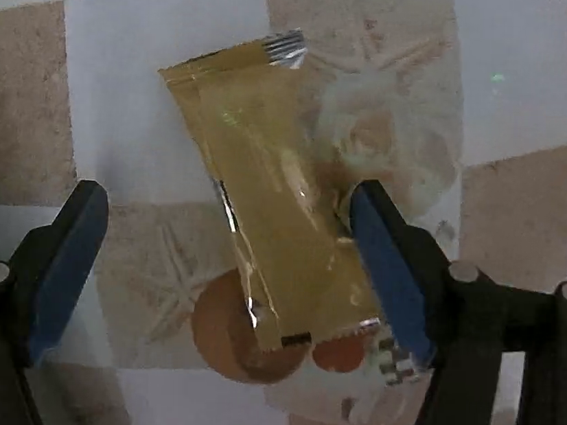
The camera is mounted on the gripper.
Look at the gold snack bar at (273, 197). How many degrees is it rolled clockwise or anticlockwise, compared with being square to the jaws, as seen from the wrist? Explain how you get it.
Ends: upper (216, 49); lower (328, 343)
Axis, lower to upper (right, down, forward): [-0.34, -0.90, -0.29]
Fingers: [-0.13, -0.55, 0.83]
Result: 22° anticlockwise.

